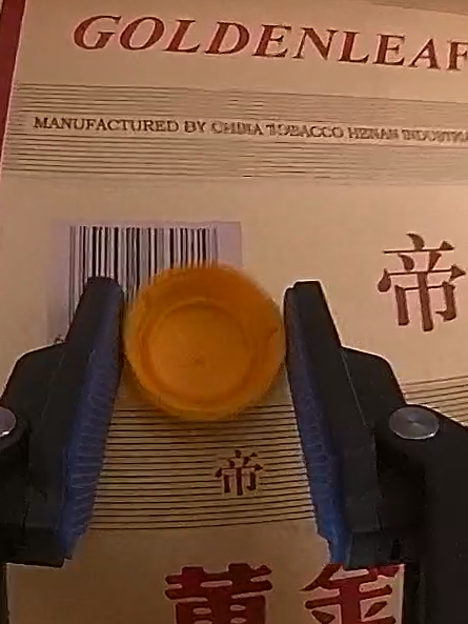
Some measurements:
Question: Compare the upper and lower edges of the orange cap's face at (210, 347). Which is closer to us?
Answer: The upper edge

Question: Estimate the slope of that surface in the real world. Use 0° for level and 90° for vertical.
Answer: 21 degrees

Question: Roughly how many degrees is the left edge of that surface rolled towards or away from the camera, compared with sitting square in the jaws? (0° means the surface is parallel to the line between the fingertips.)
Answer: 3 degrees towards the camera

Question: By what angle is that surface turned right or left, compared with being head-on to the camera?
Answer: 4 degrees right

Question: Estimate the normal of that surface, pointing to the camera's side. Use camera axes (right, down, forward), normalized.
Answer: [0.11, 0.10, -0.99]

